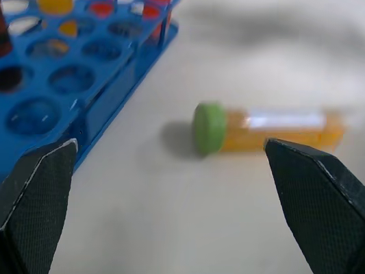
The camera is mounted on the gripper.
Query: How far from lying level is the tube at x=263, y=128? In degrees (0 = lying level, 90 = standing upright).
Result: 2°
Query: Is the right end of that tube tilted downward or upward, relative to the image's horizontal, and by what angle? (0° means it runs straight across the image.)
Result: 2° upward
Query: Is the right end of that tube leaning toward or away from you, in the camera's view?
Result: Away from me
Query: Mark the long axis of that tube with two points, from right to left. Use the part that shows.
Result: x=348, y=126 and x=193, y=131
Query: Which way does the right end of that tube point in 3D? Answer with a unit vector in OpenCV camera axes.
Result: x=0.95, y=-0.04, z=0.30
